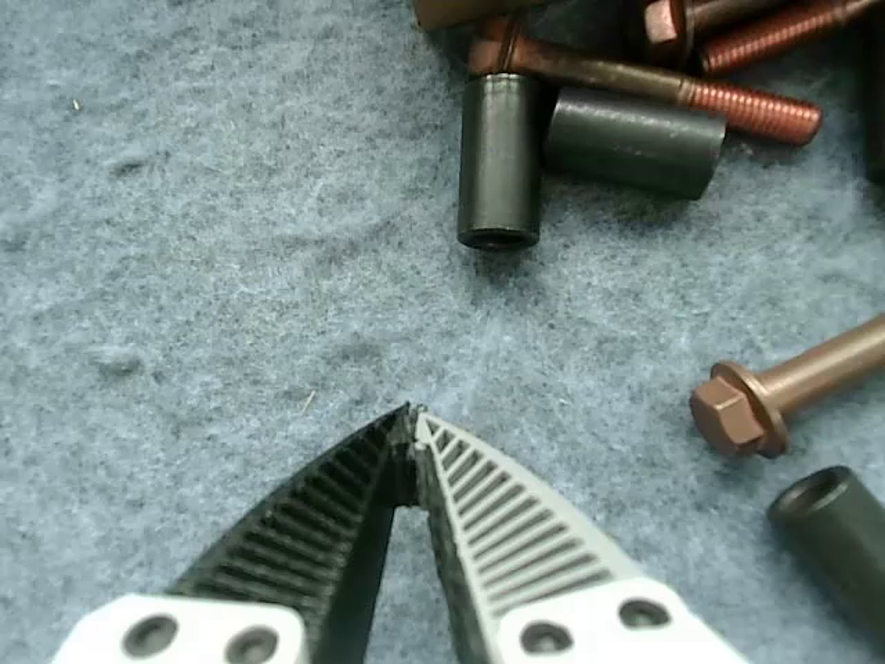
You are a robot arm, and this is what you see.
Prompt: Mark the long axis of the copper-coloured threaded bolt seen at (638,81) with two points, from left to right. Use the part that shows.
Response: (473,42) and (820,126)

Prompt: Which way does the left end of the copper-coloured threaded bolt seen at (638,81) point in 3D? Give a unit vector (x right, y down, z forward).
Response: [-0.96, -0.27, 0.09]

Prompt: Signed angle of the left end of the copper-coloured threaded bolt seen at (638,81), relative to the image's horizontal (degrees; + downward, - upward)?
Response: -14

